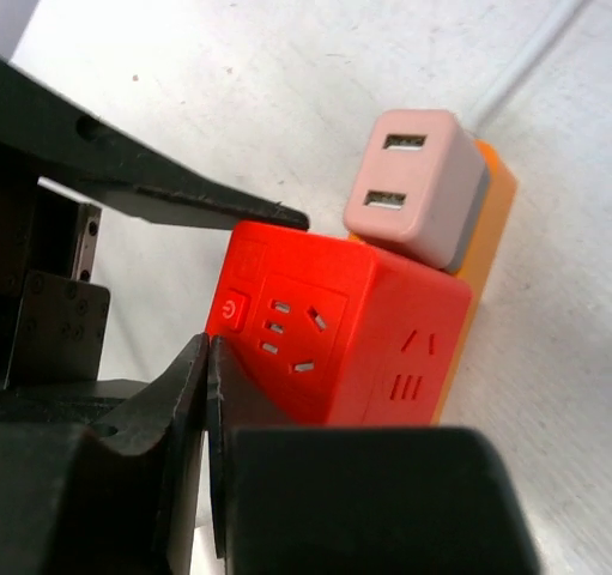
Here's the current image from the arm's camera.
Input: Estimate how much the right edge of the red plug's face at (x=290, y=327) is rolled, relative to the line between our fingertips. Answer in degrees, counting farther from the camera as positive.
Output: -43
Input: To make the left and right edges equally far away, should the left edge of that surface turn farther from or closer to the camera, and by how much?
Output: turn it 35 degrees closer to the camera
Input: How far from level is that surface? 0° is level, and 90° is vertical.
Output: 2 degrees
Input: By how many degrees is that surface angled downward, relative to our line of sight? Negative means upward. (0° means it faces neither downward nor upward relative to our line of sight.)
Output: -7
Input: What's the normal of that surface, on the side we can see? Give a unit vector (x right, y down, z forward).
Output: x=-0.55, y=-0.16, z=-0.82
